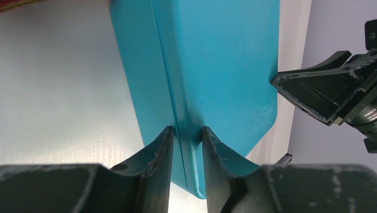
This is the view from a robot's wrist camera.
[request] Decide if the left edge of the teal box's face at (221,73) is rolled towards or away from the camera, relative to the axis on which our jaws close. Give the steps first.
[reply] Normal (right, down, forward): [0.74, 0.17, -0.65]
Line between the fingertips: [1.00, -0.01, -0.01]
Result: Towards the camera.
